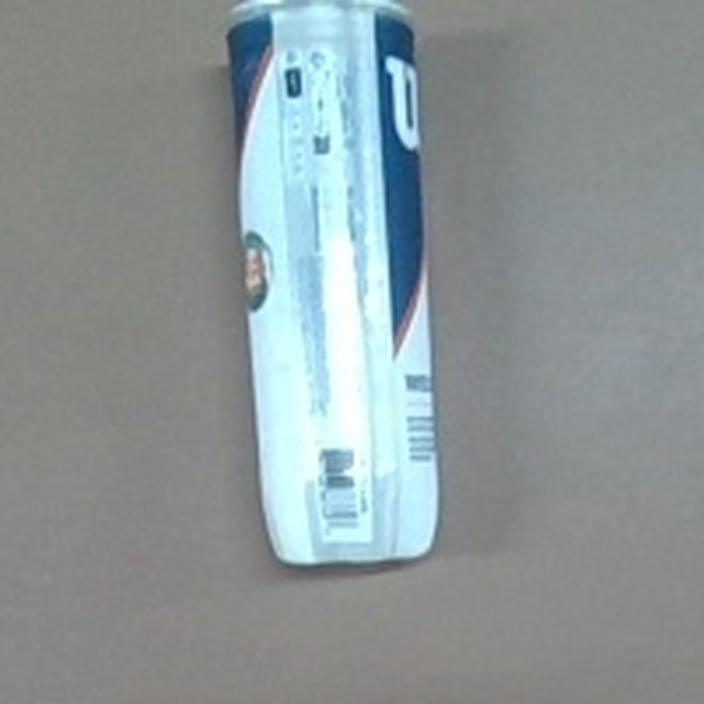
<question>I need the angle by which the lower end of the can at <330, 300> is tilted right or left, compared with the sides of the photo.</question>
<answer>right by 5°</answer>
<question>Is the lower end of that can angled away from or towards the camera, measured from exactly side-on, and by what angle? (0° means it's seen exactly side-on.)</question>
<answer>towards by 7°</answer>
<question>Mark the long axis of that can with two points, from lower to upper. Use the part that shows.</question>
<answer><351, 561> and <306, 0></answer>
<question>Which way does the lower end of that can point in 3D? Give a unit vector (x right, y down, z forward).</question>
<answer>(0.06, 0.99, -0.08)</answer>
